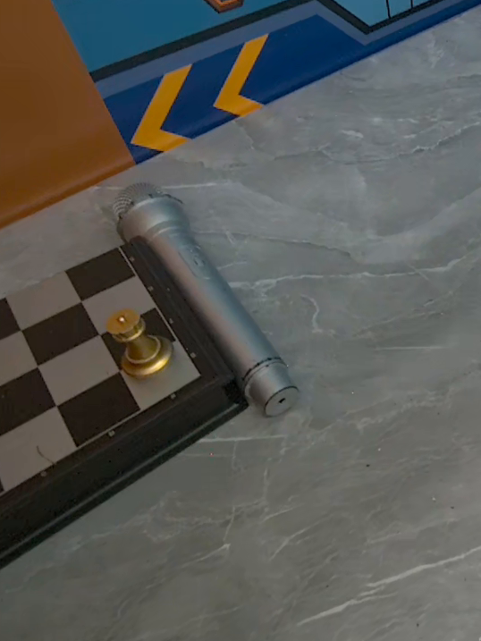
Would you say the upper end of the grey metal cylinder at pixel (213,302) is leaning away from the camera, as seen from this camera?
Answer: yep
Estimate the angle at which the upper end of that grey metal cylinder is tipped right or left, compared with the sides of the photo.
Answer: 35° left
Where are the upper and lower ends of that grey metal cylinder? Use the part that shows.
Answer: (132,185) and (288,409)
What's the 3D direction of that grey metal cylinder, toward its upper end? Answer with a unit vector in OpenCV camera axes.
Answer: x=-0.45, y=-0.66, z=0.60
